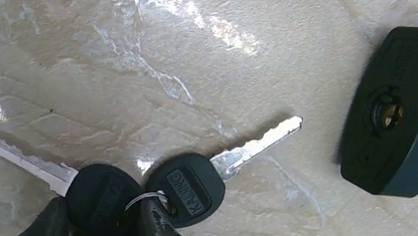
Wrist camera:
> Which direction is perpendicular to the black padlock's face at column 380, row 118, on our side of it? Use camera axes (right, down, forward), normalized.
x=-0.90, y=-0.11, z=-0.42
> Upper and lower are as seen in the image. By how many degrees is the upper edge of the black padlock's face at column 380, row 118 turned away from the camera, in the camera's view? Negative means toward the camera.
9
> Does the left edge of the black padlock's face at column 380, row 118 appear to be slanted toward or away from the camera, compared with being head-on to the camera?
Away
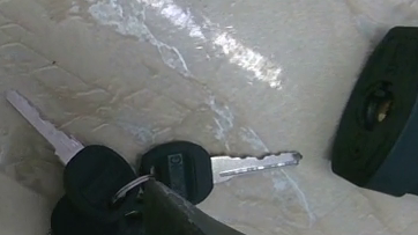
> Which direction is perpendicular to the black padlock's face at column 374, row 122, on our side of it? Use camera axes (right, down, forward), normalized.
x=-0.88, y=-0.24, z=-0.40
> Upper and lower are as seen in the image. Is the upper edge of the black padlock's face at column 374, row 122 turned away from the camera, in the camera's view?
Yes
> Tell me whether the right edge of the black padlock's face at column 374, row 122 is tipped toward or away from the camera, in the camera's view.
Toward
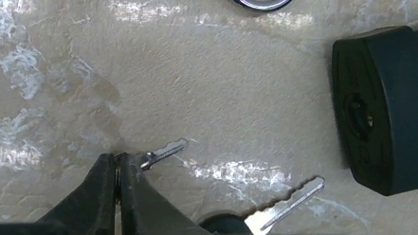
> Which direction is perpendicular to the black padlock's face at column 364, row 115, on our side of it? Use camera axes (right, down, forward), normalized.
x=-0.94, y=0.24, z=-0.23
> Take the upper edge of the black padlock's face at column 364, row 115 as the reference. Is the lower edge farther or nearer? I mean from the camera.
Farther
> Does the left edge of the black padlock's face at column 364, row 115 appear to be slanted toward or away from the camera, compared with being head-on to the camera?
Away
